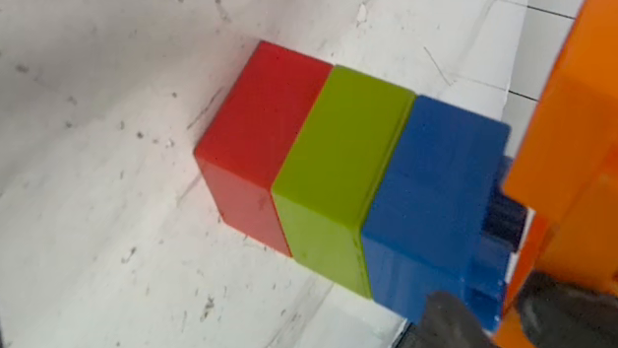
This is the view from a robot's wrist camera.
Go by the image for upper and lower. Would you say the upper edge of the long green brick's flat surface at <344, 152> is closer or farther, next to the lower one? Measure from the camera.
farther
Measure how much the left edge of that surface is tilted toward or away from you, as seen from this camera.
away from me by 4°
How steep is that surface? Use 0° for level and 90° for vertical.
89°
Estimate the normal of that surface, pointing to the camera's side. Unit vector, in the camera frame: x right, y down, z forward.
x=-0.11, y=-0.45, z=-0.89
